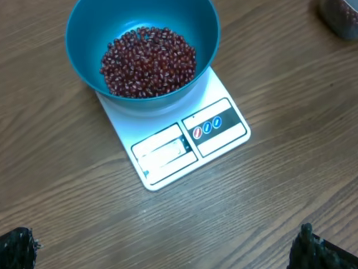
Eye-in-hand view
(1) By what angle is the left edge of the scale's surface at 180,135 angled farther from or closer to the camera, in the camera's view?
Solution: Closer to the camera by 4°.
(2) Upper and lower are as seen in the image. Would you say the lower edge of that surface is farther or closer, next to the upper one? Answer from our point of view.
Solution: Closer.
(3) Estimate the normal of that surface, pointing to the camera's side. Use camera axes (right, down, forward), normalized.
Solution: [0.07, -0.22, -0.97]
